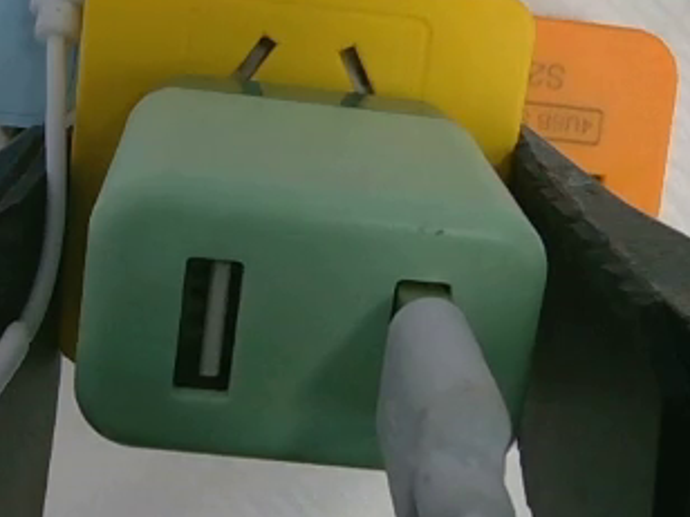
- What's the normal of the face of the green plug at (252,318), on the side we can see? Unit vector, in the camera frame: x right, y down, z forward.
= (0.04, 0.36, -0.93)
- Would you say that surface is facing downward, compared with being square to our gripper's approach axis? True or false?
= false
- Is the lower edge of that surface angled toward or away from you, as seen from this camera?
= away
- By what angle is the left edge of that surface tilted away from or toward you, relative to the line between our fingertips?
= 0 deg
